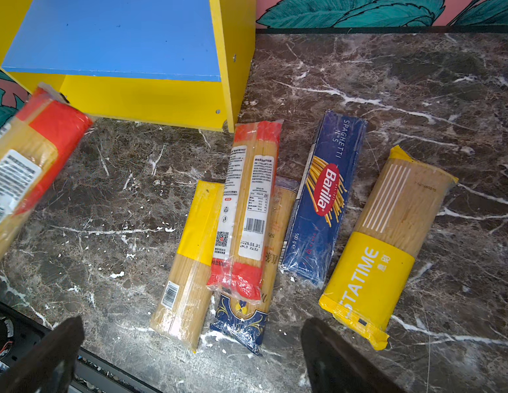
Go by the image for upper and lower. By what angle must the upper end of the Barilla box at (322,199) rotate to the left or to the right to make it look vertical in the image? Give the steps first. Ends: upper (348,111); lower (299,279)
Result: Turn it left by 16 degrees.
